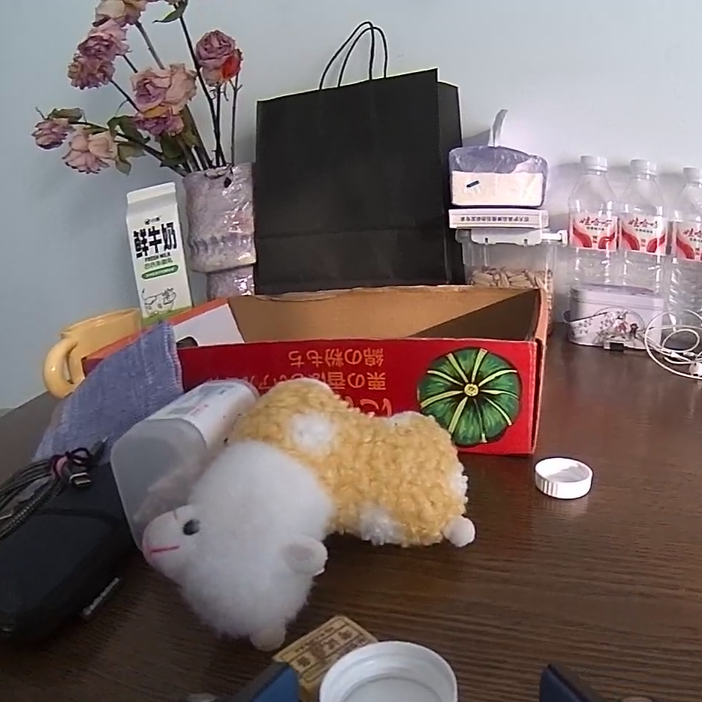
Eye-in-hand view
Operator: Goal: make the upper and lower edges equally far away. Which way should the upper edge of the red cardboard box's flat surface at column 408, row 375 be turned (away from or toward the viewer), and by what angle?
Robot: Turn it 19 degrees away from the viewer
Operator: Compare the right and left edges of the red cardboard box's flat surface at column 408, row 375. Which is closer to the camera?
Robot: Right
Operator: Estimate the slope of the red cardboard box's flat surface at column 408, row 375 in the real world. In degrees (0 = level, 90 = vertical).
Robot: 89 degrees
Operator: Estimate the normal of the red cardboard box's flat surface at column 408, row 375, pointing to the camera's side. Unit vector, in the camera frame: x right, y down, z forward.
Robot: x=-0.30, y=0.28, z=-0.91
